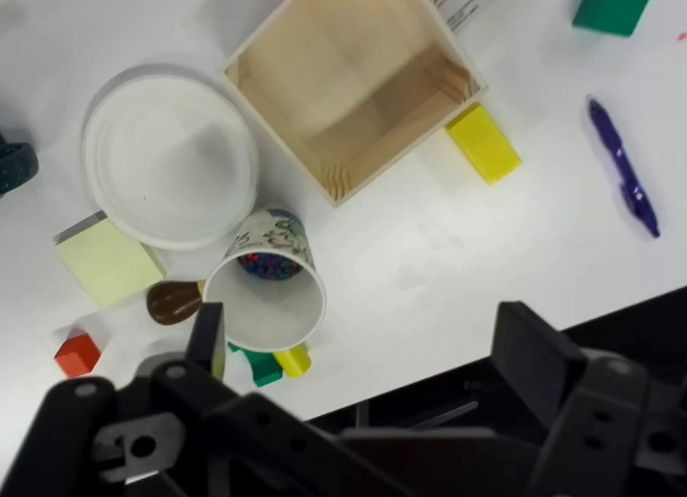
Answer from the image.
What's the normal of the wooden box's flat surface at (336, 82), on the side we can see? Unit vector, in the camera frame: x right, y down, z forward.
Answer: (0.08, 0.43, -0.90)
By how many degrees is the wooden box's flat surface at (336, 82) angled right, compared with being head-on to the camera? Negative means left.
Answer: 4
